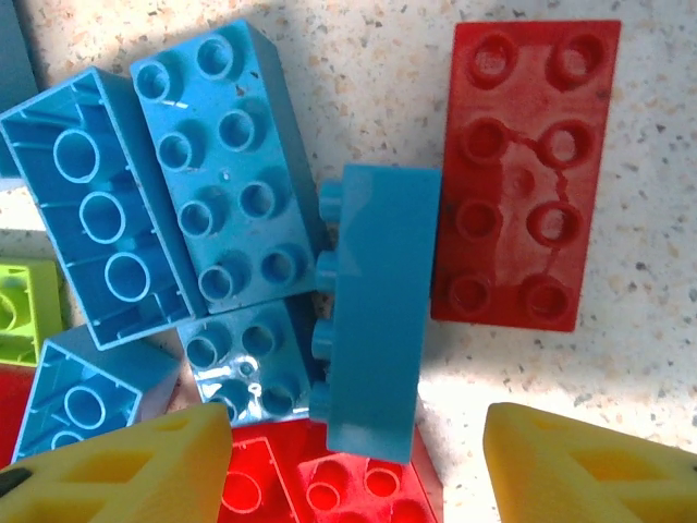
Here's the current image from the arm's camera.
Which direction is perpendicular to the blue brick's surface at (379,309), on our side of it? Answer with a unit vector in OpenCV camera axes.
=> x=-0.19, y=0.19, z=-0.96
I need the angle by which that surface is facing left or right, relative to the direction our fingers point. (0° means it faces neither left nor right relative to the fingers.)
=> 11 degrees left
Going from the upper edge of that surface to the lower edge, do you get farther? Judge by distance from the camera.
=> yes
